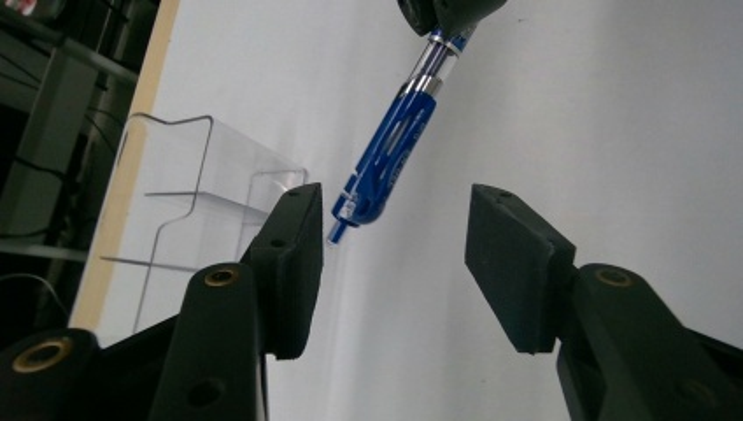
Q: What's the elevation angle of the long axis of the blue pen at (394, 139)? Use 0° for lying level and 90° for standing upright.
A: 7 deg
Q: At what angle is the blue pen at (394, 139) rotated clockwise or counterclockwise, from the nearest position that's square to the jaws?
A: Clockwise by 29 deg
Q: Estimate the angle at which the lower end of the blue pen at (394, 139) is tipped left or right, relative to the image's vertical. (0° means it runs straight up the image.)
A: Left by 29 deg
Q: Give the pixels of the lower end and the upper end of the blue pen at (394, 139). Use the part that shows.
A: (336, 246) and (460, 18)
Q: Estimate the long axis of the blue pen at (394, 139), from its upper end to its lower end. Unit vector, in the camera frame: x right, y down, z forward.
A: [-0.48, 0.86, 0.17]
